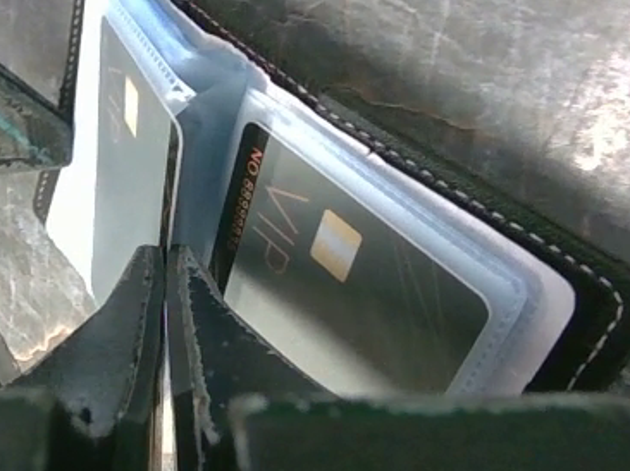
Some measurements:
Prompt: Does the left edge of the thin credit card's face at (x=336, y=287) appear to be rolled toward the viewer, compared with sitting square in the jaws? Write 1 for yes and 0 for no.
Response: 0

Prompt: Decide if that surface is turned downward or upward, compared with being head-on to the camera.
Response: downward

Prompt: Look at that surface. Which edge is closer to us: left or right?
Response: the right edge

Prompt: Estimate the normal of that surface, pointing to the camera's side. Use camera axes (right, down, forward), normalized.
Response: x=-0.69, y=0.22, z=-0.69

